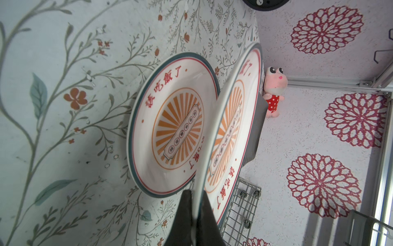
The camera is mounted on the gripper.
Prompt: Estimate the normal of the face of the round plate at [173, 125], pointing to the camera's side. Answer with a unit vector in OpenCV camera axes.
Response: x=0.82, y=0.24, z=-0.53

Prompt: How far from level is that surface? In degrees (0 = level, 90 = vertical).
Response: 3 degrees

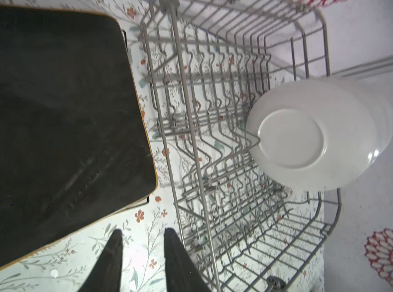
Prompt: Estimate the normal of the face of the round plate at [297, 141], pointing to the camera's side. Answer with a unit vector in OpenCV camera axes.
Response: x=-0.79, y=0.22, z=-0.57

